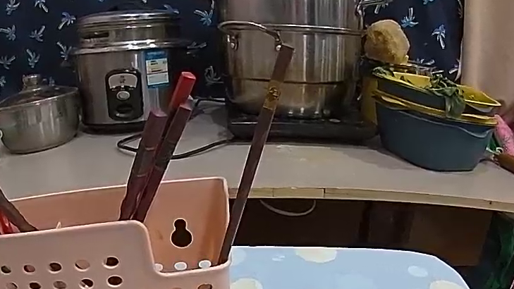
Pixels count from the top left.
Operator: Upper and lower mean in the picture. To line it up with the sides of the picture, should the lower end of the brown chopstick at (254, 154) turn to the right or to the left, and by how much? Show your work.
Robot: Ends: lower (221, 265); upper (287, 45)
Result: turn it 17° right
